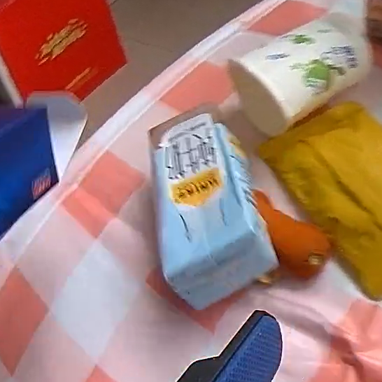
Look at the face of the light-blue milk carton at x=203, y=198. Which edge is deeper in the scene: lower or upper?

Upper

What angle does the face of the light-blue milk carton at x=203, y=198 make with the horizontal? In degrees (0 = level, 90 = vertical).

8 degrees

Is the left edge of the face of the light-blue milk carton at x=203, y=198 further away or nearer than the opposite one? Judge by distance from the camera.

Further away

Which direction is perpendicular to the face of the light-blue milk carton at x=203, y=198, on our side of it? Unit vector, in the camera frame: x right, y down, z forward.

[-0.49, -0.54, -0.69]

